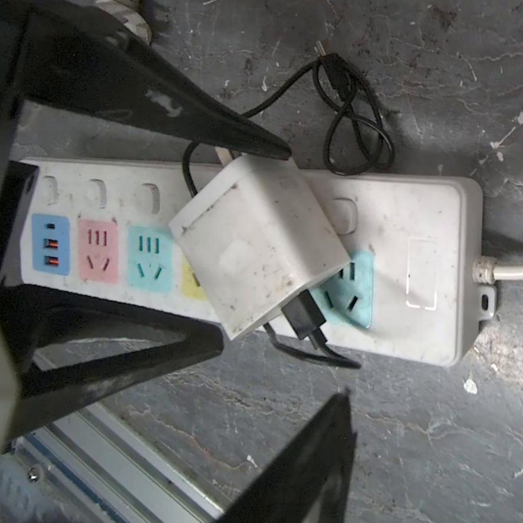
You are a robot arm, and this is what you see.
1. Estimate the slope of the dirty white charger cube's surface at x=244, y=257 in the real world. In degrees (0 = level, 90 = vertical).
2 degrees
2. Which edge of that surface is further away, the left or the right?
left
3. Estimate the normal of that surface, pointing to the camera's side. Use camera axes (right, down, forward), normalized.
(-0.70, 0.22, -0.68)
